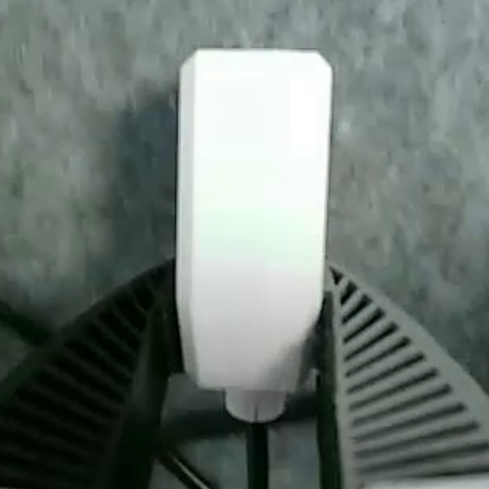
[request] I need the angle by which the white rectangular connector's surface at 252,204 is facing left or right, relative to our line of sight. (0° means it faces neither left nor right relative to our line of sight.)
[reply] 2 degrees left
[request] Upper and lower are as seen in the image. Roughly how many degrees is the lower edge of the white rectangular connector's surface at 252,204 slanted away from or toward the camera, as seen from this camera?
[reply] 18 degrees away from the camera
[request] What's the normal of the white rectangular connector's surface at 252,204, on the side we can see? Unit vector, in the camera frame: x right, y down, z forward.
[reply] (-0.05, 0.37, -0.93)
